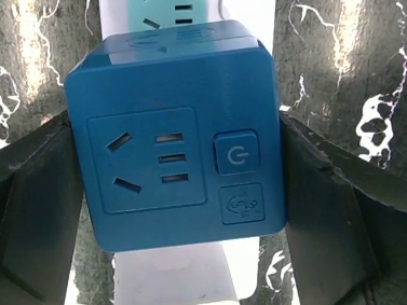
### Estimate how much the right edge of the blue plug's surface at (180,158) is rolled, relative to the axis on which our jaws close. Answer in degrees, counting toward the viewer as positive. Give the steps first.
Normal (right, down, forward): (0.06, 0.40, -0.92)
Line between the fingertips: (1.00, 0.01, 0.04)
Result: -2

